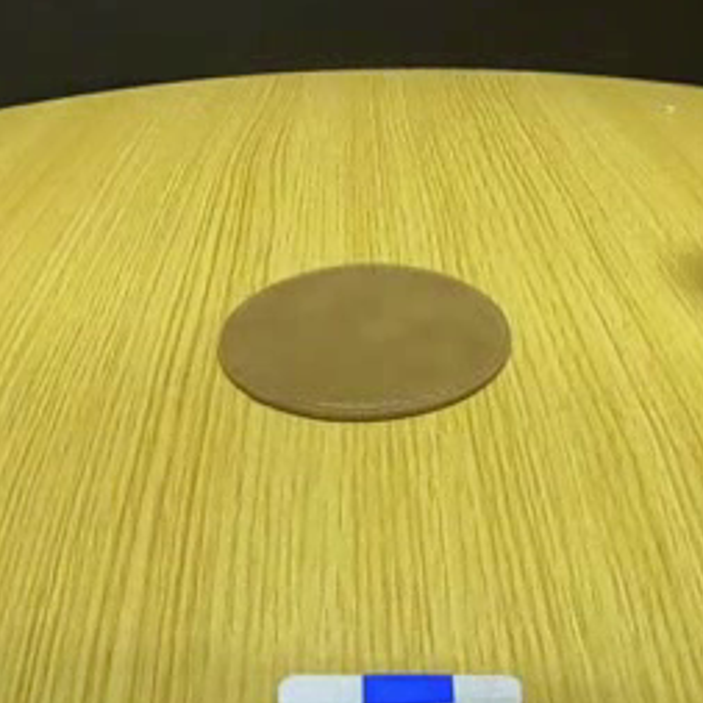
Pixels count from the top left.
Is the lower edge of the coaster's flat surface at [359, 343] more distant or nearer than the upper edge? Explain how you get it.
Normal (right, down, forward): [-0.01, -0.82, -0.58]
Result: nearer
